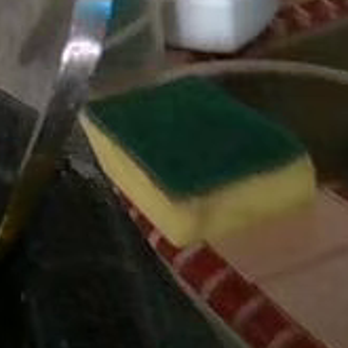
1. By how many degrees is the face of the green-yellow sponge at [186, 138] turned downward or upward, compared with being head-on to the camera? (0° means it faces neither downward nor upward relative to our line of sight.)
54° upward
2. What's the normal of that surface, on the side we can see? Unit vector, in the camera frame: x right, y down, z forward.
x=-0.02, y=-0.79, z=-0.61
